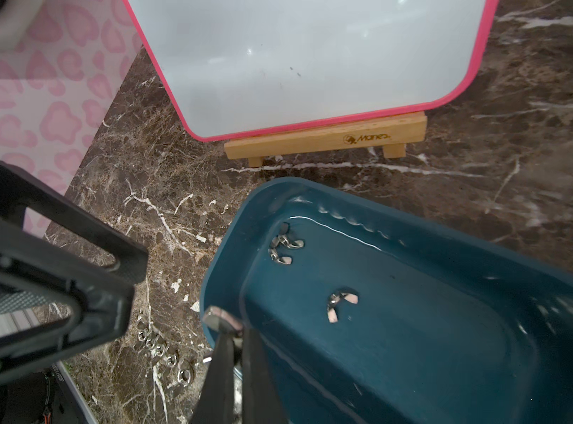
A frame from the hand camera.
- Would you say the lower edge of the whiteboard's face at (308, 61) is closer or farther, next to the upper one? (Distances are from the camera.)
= Farther.
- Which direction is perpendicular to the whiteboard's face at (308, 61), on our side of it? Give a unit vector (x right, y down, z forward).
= x=-0.21, y=0.72, z=-0.66
